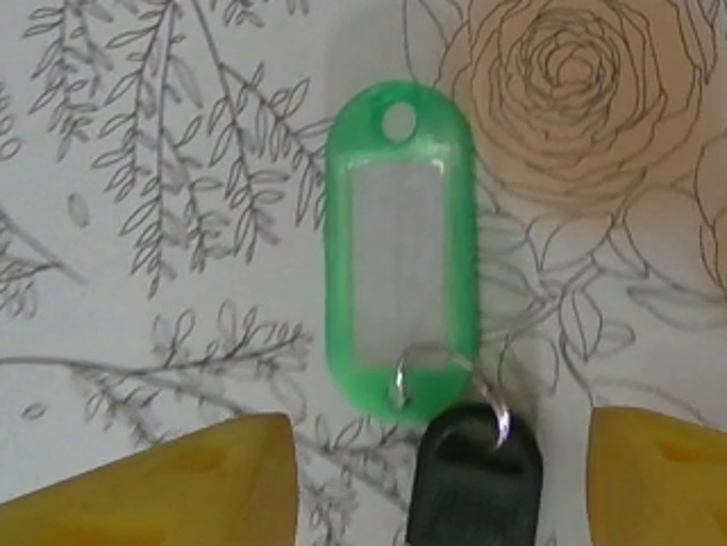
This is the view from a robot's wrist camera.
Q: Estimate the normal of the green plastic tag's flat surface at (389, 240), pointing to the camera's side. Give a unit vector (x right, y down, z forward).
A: [-0.33, 0.09, -0.94]
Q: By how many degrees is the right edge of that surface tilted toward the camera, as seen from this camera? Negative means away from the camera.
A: 18
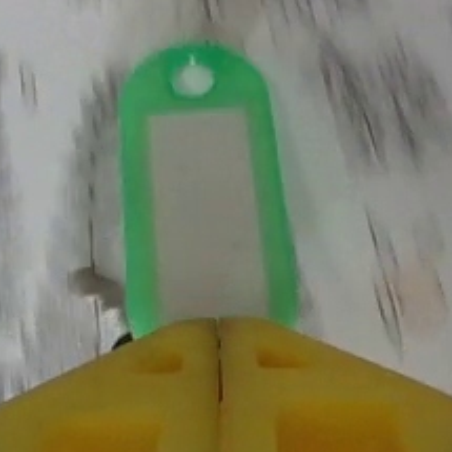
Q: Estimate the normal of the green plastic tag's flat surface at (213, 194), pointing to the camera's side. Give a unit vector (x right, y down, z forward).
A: [0.12, -0.22, -0.97]
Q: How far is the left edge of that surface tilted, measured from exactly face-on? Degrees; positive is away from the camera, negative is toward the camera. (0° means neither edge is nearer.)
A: -6
